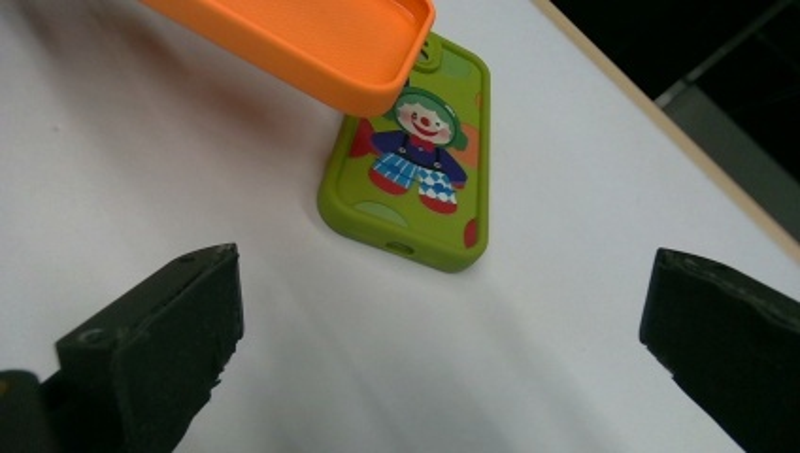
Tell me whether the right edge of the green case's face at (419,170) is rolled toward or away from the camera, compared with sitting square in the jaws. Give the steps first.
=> Normal (right, down, forward): (0.40, -0.49, -0.77)
Line between the fingertips: (1.00, 0.01, 0.01)
Result: Away from the camera
